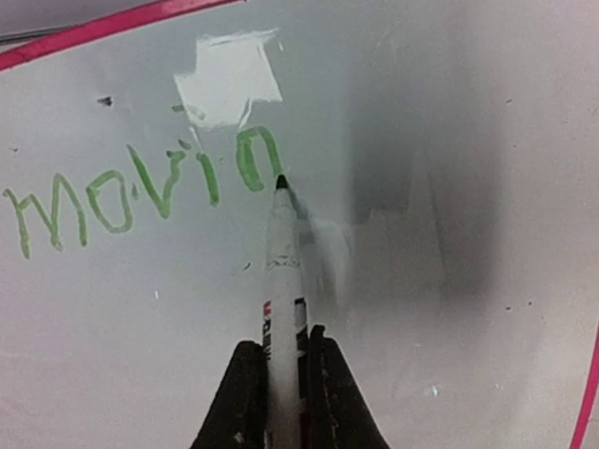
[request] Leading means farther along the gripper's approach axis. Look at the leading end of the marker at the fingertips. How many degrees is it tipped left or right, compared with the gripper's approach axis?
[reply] 0°
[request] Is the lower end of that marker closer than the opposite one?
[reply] Yes
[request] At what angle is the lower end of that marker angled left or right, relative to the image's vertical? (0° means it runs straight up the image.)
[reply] Right by 1°
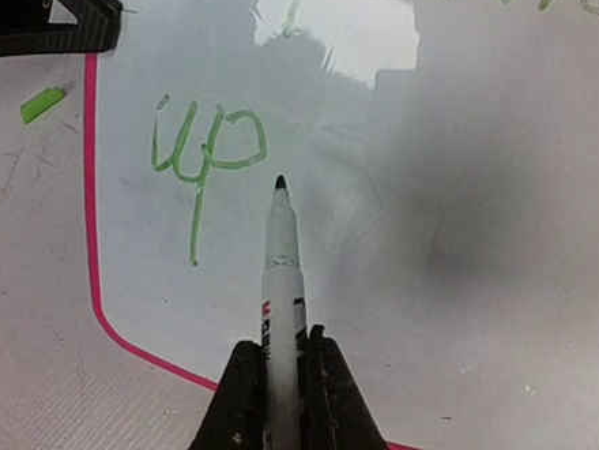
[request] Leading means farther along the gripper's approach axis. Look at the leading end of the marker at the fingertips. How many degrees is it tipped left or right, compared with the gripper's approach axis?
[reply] Left by 1°
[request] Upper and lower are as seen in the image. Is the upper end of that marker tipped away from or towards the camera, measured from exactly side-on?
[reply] Away
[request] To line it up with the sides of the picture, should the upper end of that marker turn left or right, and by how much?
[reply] Turn it right by 1°
